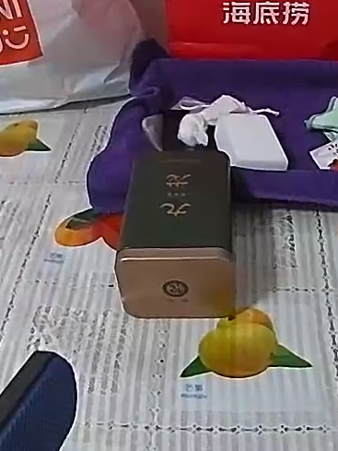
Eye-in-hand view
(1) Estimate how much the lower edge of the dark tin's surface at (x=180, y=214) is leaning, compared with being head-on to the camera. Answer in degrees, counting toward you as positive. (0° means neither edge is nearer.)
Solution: 47
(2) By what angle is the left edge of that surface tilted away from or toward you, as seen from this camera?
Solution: Away by 6°
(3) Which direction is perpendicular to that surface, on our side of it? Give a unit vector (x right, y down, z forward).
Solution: x=-0.08, y=-0.72, z=-0.69
